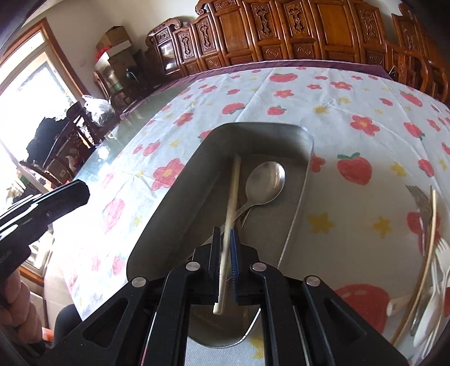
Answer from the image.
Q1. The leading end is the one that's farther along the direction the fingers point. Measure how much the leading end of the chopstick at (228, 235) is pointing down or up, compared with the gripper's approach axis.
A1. Up by 40 degrees.

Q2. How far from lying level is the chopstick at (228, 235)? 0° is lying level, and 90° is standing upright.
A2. 0 degrees.

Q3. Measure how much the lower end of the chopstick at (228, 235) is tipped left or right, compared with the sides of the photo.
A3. Left by 6 degrees.

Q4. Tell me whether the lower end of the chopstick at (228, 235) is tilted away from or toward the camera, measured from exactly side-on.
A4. Toward.

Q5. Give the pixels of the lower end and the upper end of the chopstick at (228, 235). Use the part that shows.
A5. (219, 315) and (236, 154)

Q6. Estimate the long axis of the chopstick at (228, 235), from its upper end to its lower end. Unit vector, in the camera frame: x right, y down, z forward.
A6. (-0.11, 0.79, -0.61)

